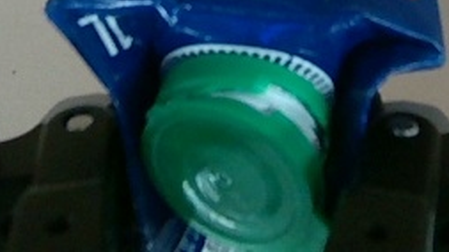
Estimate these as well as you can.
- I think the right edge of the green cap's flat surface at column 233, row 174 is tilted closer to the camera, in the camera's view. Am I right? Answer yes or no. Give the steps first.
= Normal (right, down, forward): [-0.28, 0.67, -0.69]
Result: Yes
